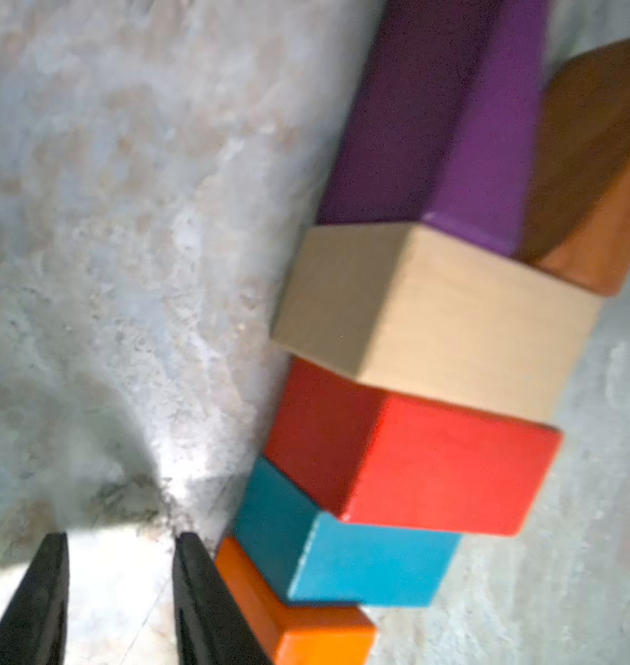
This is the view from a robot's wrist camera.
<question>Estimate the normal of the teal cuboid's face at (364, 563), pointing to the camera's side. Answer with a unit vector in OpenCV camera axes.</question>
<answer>(0.63, 0.24, -0.74)</answer>
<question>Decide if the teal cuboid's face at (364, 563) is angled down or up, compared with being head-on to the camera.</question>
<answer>down</answer>
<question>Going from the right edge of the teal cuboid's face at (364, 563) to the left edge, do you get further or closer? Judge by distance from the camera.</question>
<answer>closer</answer>
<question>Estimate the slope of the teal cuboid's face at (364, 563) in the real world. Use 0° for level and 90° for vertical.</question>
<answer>1°</answer>
